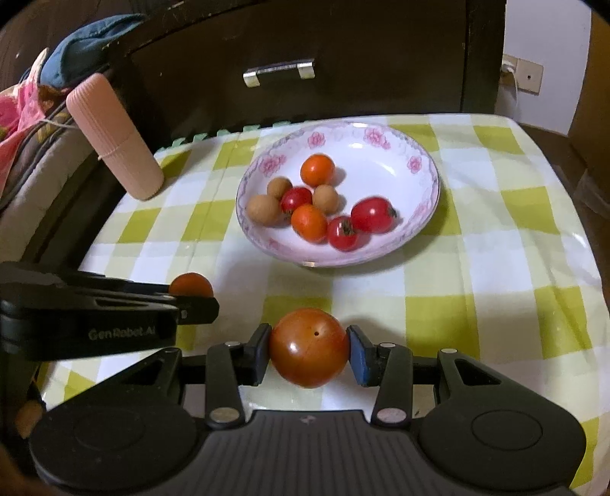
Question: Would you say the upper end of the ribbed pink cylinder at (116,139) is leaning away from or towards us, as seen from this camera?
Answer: Towards.

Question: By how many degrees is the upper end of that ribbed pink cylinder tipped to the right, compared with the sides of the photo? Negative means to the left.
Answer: -29

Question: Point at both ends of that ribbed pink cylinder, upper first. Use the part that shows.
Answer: (85,79) and (151,197)

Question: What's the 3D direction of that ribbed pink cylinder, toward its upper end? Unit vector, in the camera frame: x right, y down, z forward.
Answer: x=-0.13, y=-0.59, z=-0.79

